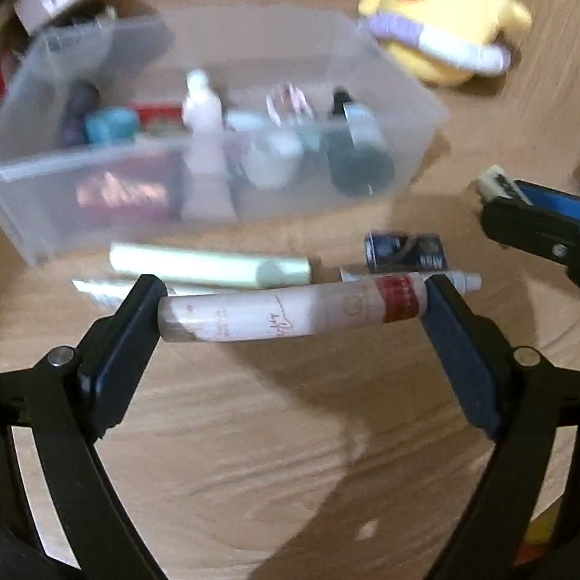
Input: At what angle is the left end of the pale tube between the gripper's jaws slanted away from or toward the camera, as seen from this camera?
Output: toward by 4 deg
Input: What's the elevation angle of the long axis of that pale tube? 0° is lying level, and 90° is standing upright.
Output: 7 deg
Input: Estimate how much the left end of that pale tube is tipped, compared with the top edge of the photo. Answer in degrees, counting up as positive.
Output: -7
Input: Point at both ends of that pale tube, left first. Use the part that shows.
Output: x=158, y=324 and x=434, y=289
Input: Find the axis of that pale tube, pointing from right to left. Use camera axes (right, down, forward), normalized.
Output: [-0.99, 0.12, -0.05]
